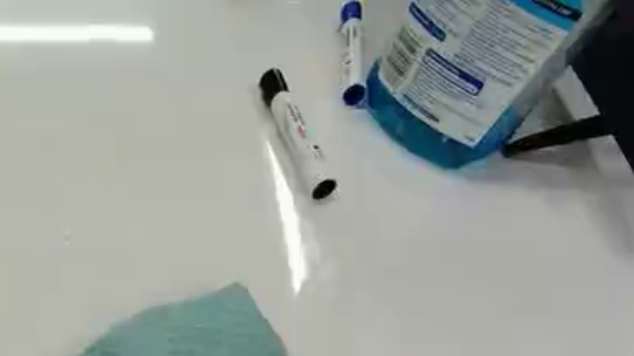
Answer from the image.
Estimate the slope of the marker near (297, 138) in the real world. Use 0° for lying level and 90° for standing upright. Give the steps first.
Ends: upper (266, 72); lower (325, 197)
Axis, lower to upper (right, down, forward): x=-0.40, y=-0.71, z=0.58
Up: x=0.30, y=-0.74, z=-0.60
Result: 3°
